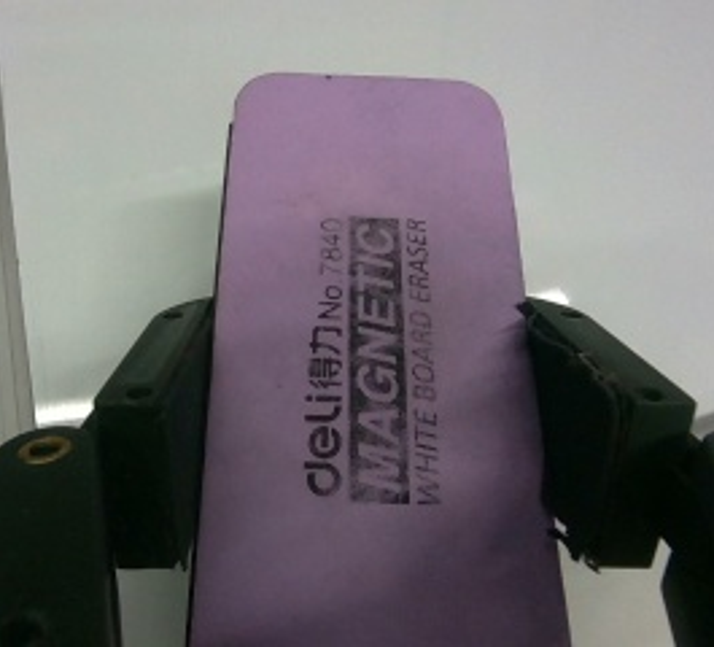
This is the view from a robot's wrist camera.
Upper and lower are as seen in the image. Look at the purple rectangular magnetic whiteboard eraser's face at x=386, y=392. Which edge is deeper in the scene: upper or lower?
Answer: Upper
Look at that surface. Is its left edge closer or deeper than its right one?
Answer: Closer
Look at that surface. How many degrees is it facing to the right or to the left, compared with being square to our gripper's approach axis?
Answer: Right by 5°
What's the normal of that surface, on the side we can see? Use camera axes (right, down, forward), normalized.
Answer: x=0.13, y=-0.38, z=-0.92
